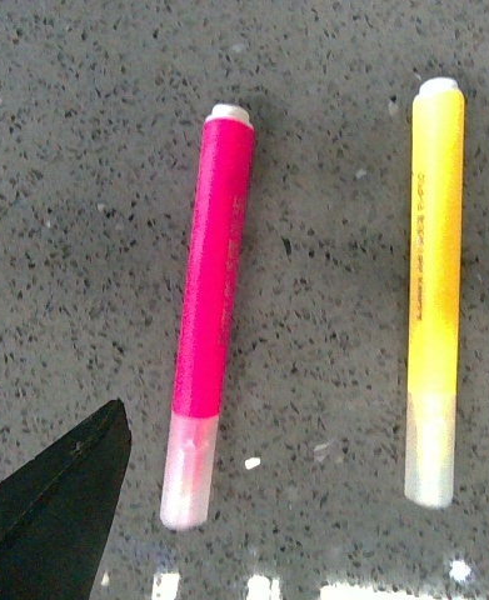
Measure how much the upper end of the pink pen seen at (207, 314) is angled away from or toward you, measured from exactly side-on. 4 degrees toward
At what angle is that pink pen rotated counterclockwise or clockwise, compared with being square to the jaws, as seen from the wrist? 7 degrees CW
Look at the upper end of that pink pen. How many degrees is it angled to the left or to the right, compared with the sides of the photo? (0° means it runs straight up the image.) 7 degrees right
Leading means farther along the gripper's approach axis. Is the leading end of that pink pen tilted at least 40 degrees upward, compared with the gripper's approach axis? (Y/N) Y
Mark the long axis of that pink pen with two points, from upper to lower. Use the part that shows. (232, 105) and (182, 529)
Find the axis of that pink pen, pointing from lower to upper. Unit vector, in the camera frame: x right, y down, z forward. (0.12, -0.99, -0.02)
